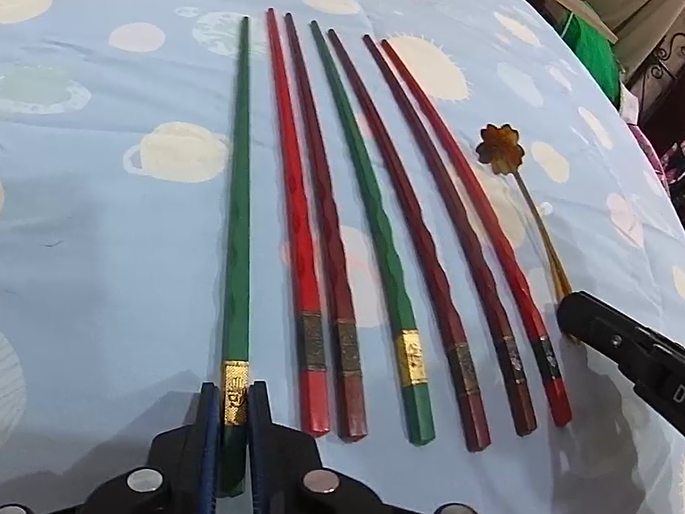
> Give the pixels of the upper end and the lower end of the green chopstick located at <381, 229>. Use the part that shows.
<311, 21> and <424, 444>
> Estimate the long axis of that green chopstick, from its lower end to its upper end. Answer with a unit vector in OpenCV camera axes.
x=-0.18, y=-0.87, z=0.47
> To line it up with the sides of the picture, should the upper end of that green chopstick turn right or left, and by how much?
Turn it 15 degrees right.
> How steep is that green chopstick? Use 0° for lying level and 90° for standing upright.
0 degrees.
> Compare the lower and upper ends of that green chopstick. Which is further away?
The upper end.
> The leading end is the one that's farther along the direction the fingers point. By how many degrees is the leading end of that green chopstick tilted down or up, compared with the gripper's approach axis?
48 degrees up.
